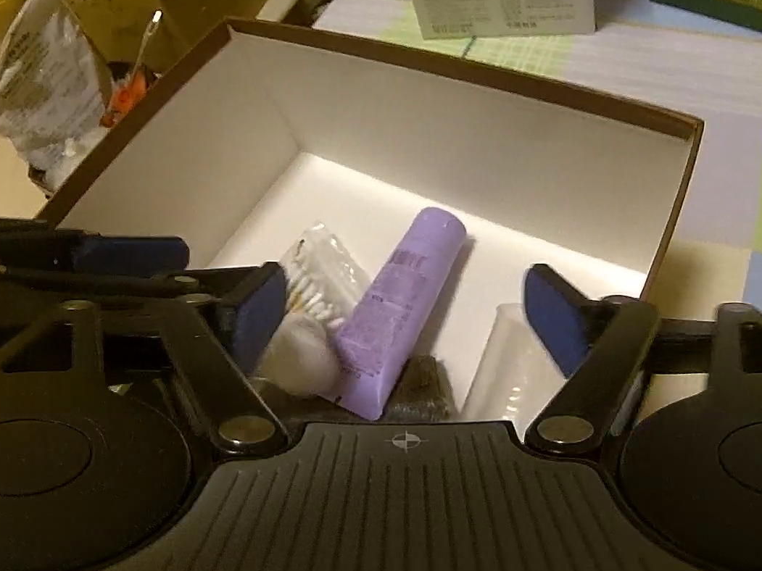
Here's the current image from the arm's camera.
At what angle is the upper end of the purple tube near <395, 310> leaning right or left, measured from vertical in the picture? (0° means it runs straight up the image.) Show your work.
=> Ends: upper <447, 211>; lower <342, 407>
Result: Right by 28 degrees
